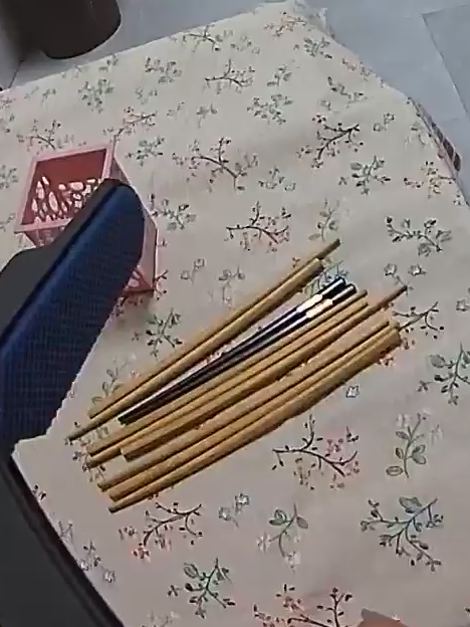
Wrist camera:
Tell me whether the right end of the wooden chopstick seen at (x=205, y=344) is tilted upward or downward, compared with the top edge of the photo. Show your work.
Ends: right (x=341, y=244); left (x=66, y=434)
Result: up

